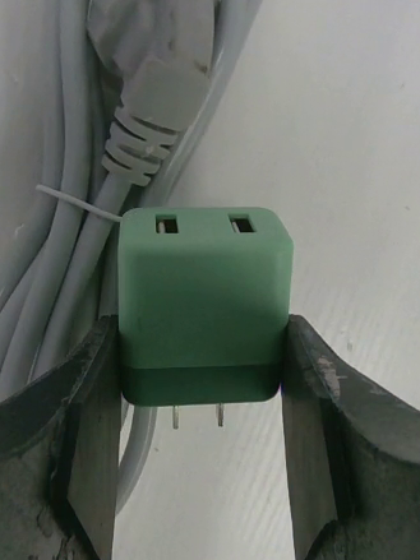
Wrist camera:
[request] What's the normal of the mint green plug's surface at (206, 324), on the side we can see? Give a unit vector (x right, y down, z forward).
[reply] [0.10, 0.37, -0.93]
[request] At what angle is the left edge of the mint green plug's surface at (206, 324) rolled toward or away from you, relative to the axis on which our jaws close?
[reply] toward by 6°
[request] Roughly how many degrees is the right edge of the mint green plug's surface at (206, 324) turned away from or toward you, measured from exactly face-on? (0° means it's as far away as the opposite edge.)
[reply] away by 6°
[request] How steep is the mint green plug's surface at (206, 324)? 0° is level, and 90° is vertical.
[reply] 21°
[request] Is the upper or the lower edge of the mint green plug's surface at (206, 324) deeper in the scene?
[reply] lower
